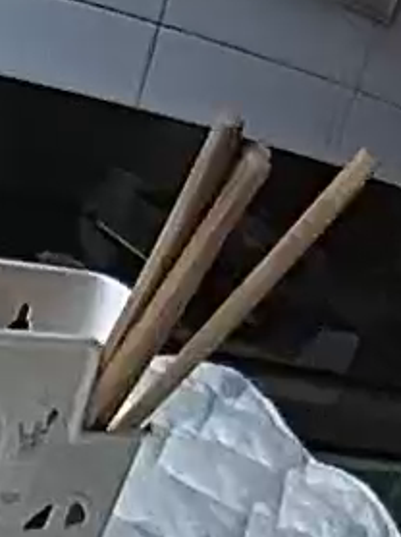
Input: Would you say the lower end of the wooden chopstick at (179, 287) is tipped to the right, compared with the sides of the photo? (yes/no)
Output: no
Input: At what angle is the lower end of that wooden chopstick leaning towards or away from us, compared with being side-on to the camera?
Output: away by 42 deg
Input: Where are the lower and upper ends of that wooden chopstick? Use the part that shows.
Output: (88, 425) and (265, 146)
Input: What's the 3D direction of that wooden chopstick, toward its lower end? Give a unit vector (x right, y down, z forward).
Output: x=-0.43, y=0.64, z=0.64
